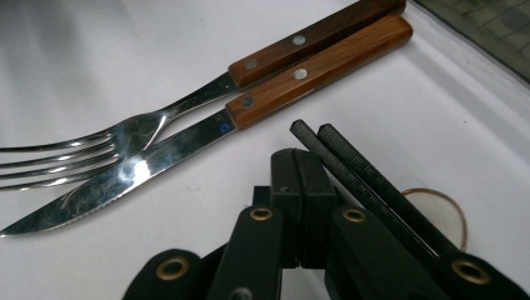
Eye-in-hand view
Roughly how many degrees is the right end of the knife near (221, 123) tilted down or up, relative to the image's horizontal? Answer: up by 28 degrees
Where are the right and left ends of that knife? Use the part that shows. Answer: (408, 22) and (4, 241)
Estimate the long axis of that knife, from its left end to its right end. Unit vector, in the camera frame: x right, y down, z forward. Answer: [0.87, -0.49, 0.09]
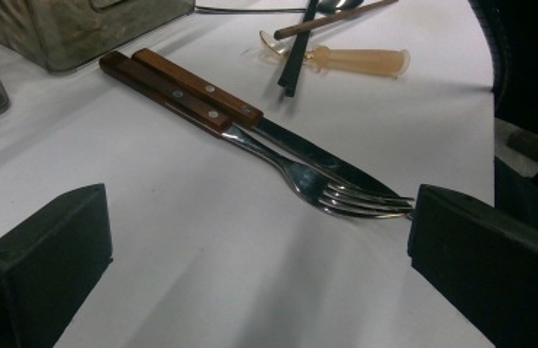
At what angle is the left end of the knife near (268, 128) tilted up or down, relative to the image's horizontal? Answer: up by 31 degrees
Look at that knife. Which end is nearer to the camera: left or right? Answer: right
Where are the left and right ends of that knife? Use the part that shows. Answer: (135, 50) and (404, 208)
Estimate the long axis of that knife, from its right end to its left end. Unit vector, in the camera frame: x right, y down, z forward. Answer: [-0.84, -0.53, 0.11]
